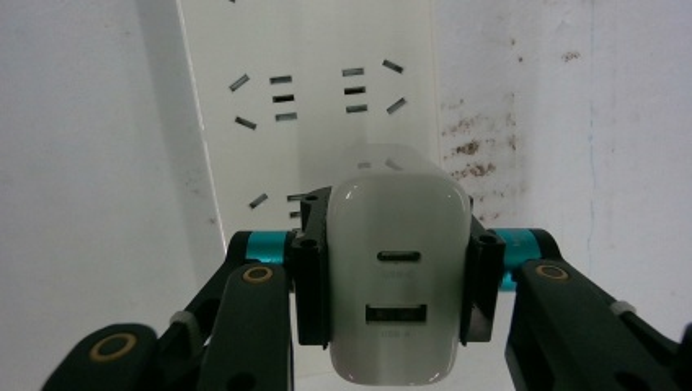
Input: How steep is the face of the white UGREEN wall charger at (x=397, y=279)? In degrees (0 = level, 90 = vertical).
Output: 4 degrees
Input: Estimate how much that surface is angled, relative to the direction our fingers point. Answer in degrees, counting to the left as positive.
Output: -1
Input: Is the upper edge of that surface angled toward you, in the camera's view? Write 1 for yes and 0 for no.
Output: 1
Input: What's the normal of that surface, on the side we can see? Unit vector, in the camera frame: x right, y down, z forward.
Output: x=0.02, y=0.24, z=-0.97
